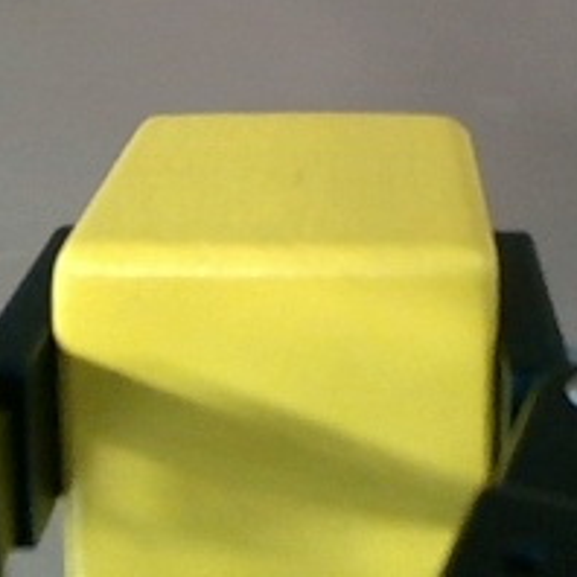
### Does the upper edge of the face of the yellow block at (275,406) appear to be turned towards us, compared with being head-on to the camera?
Yes

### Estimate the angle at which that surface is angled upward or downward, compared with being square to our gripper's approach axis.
2° downward

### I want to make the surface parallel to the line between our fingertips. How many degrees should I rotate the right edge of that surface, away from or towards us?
Turn it 1° away from us

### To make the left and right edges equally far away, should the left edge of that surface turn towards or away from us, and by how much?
Turn it 5° towards us

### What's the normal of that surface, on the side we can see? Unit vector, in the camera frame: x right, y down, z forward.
[-0.07, 0.48, -0.87]

